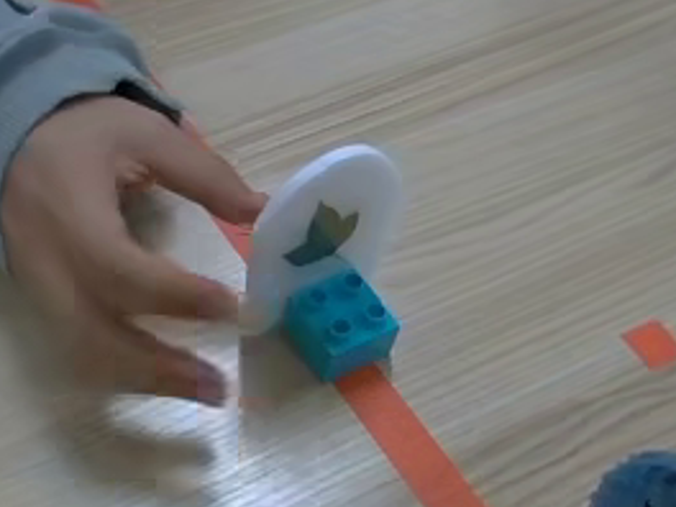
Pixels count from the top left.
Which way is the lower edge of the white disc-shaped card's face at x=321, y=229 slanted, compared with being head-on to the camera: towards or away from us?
Away.

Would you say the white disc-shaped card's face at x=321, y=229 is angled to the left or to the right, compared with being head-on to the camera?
Right.

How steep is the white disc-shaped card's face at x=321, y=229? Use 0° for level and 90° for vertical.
88 deg.

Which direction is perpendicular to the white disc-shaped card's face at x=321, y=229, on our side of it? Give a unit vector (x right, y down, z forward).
(0.56, 0.67, -0.49)

